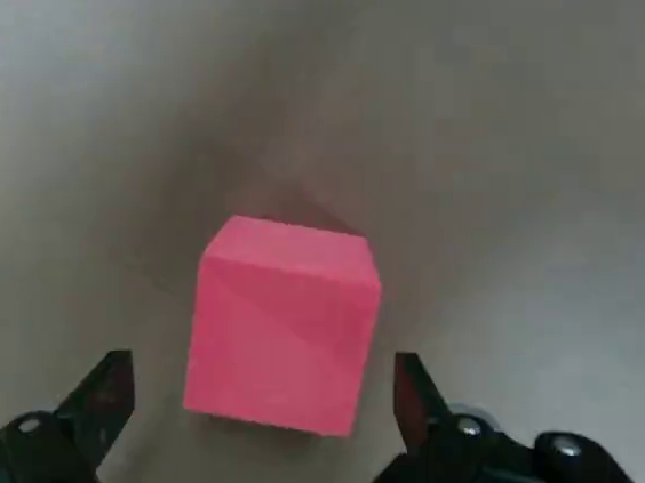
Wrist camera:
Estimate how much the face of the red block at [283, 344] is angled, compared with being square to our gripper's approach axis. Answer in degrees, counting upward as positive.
-3
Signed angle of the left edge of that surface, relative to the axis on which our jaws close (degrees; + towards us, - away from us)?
-2
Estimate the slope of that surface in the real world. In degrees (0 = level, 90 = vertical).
2 degrees
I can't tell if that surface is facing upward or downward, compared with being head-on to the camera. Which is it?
Downward
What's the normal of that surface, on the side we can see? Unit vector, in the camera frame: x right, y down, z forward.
(0.01, 0.24, -0.97)
